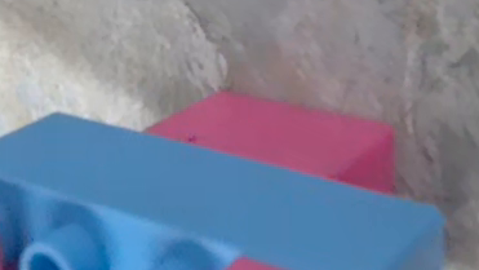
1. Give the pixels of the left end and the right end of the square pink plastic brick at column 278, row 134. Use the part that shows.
column 154, row 106 and column 399, row 161
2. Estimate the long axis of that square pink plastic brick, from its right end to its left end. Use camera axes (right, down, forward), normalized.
(-0.81, -0.18, 0.55)
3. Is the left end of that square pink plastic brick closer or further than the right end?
Further.
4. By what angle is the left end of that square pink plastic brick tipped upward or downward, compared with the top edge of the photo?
Upward by 13°.
